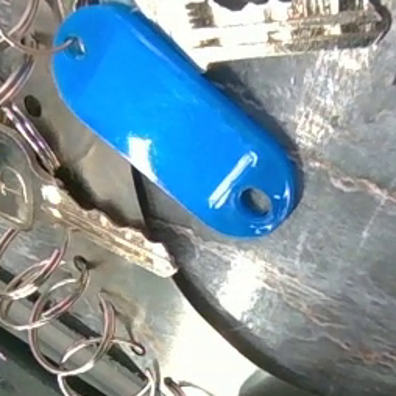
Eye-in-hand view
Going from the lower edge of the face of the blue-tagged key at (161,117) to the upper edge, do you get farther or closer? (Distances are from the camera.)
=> closer
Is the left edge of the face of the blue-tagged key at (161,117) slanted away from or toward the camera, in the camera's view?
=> away
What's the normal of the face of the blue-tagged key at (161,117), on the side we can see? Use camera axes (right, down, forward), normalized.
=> x=-0.41, y=0.24, z=-0.88
